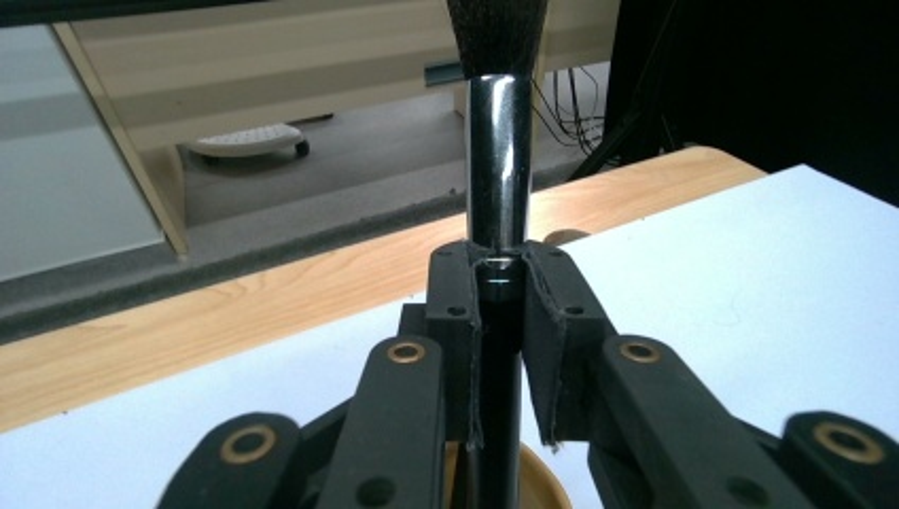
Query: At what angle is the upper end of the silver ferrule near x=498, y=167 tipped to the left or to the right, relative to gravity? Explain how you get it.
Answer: Ends: upper x=500, y=74; lower x=497, y=253
Axis, lower to upper (right, down, forward): [0.00, -0.99, -0.14]
Up: [-0.03, -0.78, -0.63]
Result: 2° left.
